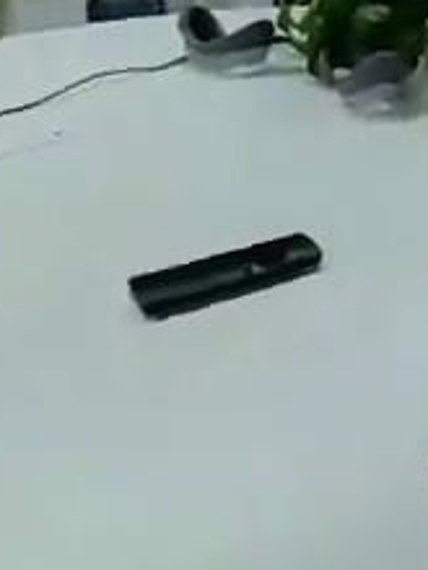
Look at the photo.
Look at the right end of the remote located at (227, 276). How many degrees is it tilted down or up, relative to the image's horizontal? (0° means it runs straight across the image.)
Up by 17°
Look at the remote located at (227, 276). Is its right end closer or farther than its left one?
Farther
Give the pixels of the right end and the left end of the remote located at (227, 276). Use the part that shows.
(320, 247) and (132, 303)
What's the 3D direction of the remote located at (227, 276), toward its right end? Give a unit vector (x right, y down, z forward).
x=0.89, y=-0.26, z=0.36
